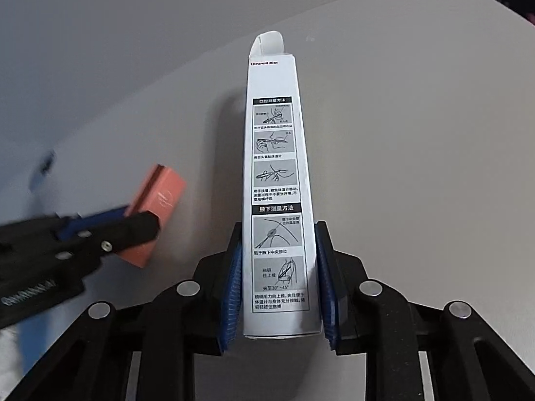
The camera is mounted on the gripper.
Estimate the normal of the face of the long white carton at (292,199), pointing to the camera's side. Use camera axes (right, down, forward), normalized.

[-0.11, -0.44, -0.89]

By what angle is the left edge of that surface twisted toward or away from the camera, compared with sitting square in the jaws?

Away from the camera by 4 degrees

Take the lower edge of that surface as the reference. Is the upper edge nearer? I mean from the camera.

No

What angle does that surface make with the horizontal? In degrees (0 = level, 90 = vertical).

13 degrees

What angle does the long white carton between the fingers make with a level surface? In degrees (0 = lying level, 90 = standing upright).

3 degrees

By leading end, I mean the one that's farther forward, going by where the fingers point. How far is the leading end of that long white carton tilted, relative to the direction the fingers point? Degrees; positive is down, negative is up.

-41

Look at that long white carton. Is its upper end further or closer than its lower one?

Further

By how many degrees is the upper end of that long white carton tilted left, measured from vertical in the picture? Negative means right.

2

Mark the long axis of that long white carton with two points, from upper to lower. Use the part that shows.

(270,31) and (282,337)

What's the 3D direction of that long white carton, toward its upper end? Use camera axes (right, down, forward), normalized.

[-0.02, -0.89, 0.45]

